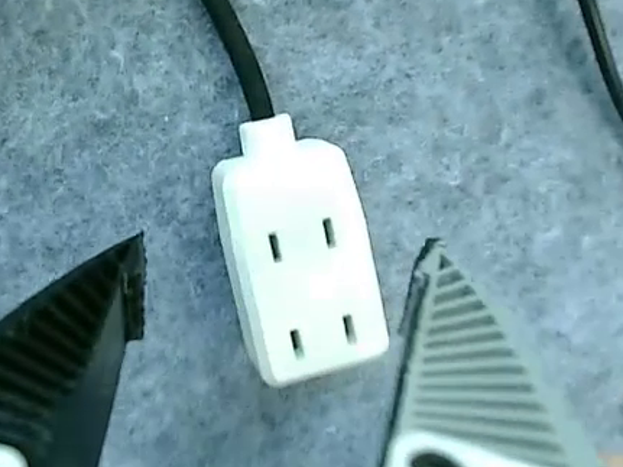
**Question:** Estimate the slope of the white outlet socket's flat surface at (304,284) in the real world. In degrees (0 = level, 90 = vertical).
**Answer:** 5 degrees

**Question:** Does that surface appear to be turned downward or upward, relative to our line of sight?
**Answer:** Down

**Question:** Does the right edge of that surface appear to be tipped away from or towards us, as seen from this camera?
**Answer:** Away

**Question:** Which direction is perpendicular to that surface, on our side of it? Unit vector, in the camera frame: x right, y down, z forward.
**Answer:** [0.30, 0.19, -0.93]

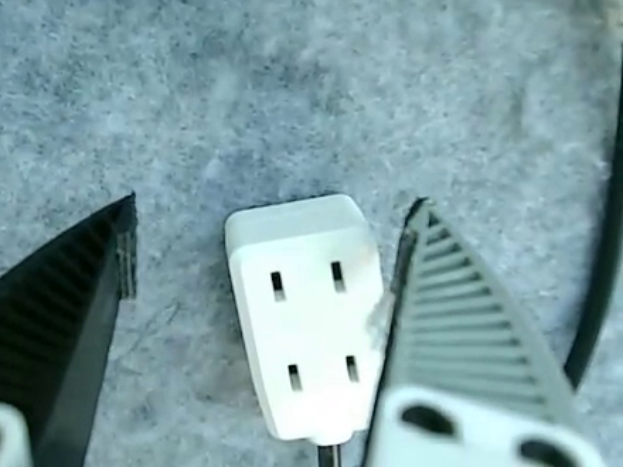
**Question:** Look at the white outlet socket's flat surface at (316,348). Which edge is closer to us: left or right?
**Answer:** Left

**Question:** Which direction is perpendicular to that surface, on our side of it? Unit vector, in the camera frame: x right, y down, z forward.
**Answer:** [0.20, 0.43, -0.88]

